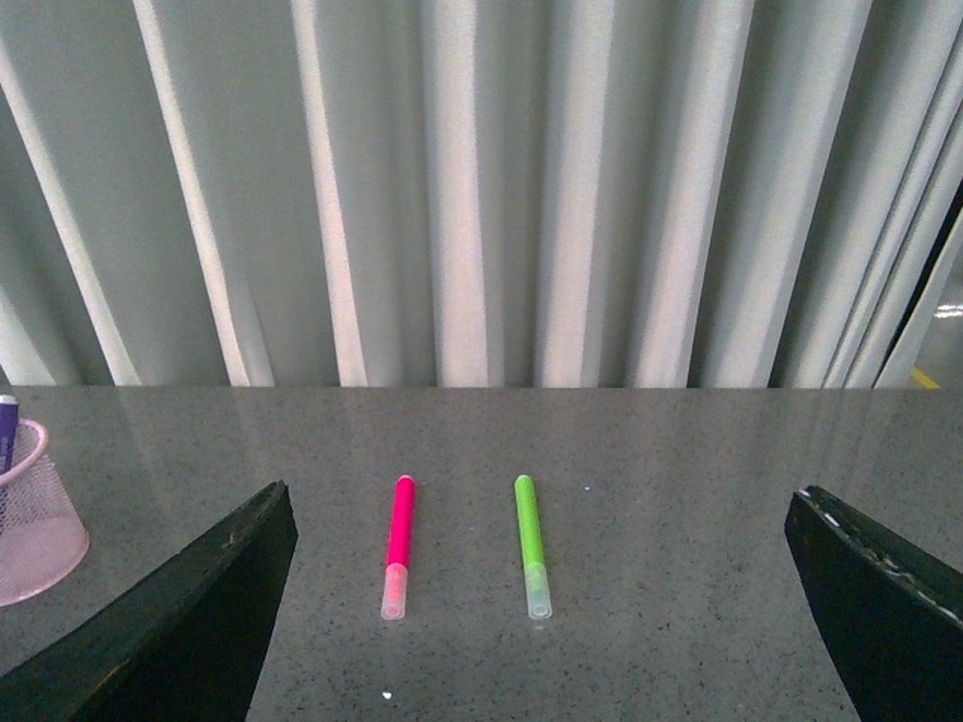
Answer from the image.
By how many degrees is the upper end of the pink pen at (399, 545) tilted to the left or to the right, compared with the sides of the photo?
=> Right by 7°.
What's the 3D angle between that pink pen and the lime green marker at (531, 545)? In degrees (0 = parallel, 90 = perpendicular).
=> 1°.
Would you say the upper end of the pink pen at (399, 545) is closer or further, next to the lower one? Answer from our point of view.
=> Further.
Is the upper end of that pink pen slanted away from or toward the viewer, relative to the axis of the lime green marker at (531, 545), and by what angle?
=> 0°.
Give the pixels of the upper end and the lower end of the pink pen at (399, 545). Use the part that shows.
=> (407, 476) and (390, 619)
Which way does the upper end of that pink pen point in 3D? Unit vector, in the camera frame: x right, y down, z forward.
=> (-0.03, -0.49, 0.87)
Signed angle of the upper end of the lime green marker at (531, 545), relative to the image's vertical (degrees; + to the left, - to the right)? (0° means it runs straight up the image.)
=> 7
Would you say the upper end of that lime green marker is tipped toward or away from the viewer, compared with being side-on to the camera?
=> Away.
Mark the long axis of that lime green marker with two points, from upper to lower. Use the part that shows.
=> (523, 475) and (540, 619)
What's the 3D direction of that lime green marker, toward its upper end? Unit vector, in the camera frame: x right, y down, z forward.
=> (-0.02, -0.48, 0.88)
